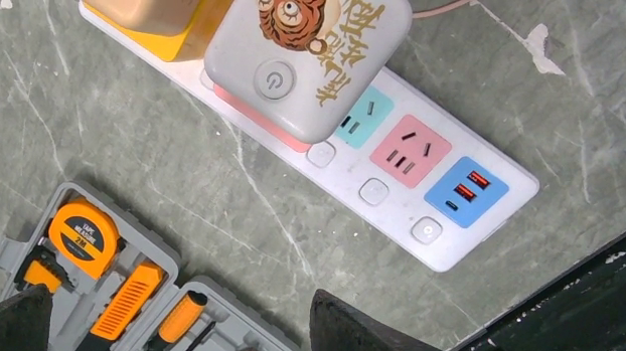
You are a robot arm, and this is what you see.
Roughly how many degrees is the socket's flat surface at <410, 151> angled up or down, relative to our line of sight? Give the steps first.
Normal (right, down, forward): x=-0.03, y=0.23, z=-0.97
Result: Down by 11 deg
